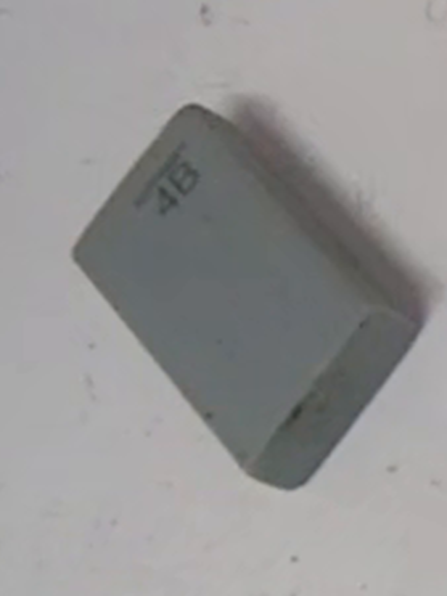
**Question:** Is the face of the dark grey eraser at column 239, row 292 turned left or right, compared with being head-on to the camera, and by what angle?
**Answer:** 46 degrees left

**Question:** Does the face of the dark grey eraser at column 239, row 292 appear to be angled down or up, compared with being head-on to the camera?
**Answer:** up

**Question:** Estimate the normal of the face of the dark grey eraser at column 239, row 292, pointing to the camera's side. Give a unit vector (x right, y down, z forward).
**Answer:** x=-0.68, y=-0.30, z=-0.66

